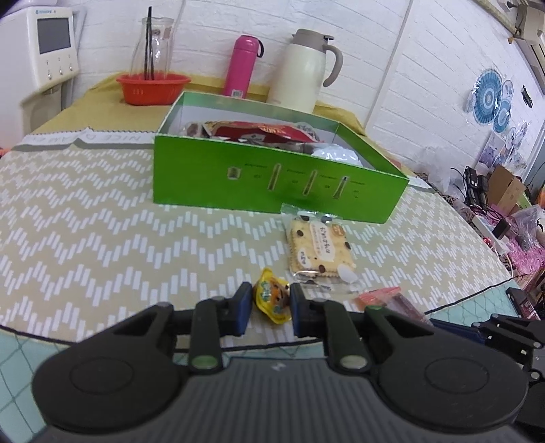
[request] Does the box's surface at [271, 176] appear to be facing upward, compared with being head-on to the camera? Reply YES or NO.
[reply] NO
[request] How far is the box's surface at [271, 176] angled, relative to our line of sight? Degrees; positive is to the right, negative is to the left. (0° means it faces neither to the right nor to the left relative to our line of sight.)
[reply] 13
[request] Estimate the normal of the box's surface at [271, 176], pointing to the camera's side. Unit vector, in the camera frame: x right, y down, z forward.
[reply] x=0.20, y=0.64, z=-0.74
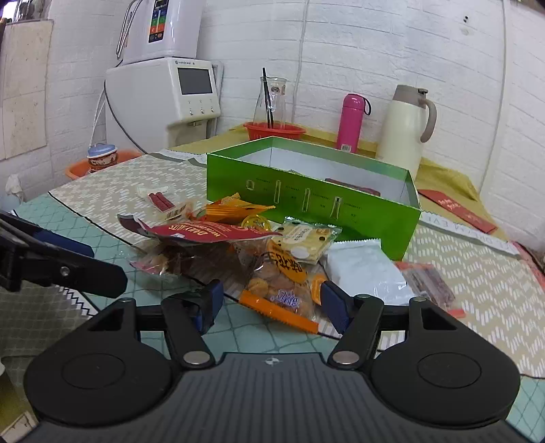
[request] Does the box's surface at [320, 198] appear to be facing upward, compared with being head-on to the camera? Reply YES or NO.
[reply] NO
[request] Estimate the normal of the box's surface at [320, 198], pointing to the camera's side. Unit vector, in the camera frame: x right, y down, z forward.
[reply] x=-0.43, y=0.41, z=-0.80
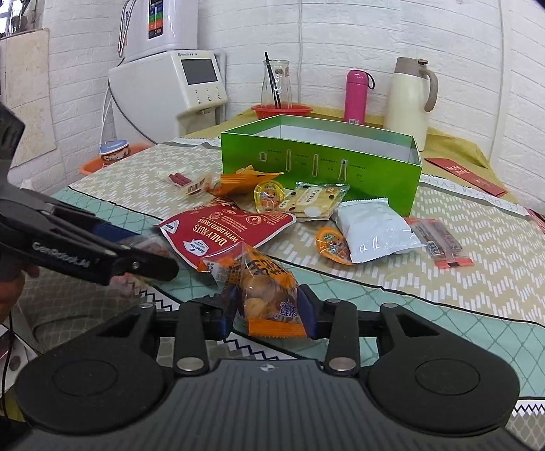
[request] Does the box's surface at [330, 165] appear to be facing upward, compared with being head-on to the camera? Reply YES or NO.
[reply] NO
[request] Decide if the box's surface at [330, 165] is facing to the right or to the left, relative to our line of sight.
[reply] left
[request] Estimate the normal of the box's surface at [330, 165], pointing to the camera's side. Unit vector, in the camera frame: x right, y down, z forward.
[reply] x=-0.46, y=0.49, z=-0.75
